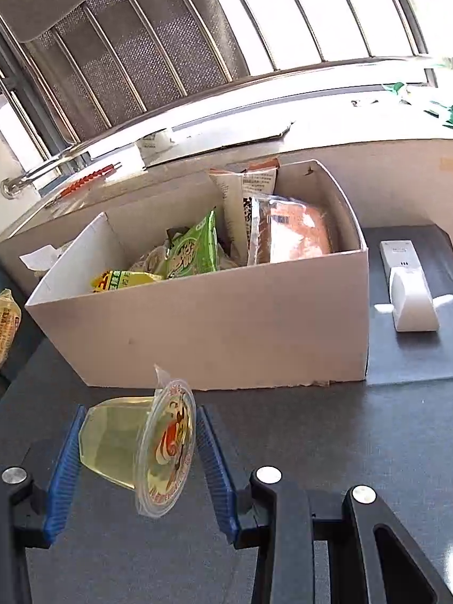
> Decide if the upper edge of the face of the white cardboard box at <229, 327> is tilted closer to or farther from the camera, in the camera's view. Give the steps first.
Normal (right, down, forward): (-0.14, 0.64, -0.76)
Result: closer to the camera
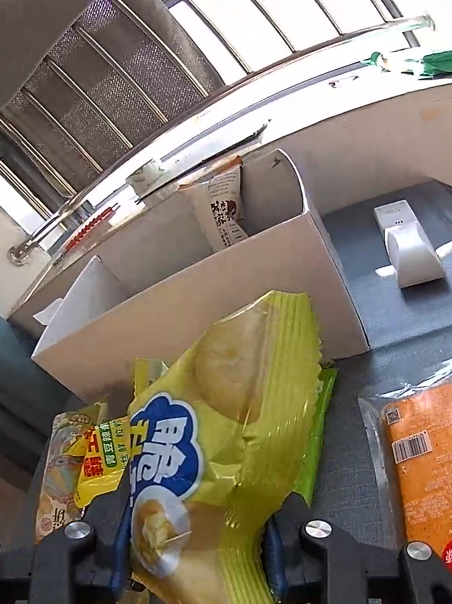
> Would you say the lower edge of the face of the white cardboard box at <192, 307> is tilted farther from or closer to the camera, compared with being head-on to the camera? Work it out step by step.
Normal (right, down, forward): (-0.10, 0.61, -0.79)
Result: farther from the camera
